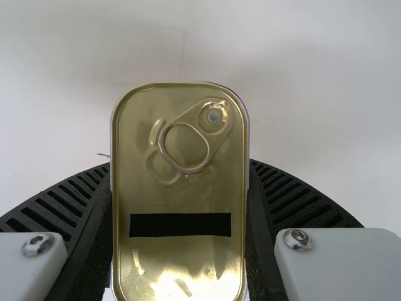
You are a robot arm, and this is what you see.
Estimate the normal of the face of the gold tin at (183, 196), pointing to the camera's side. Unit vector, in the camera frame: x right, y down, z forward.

(0.02, 0.00, -1.00)

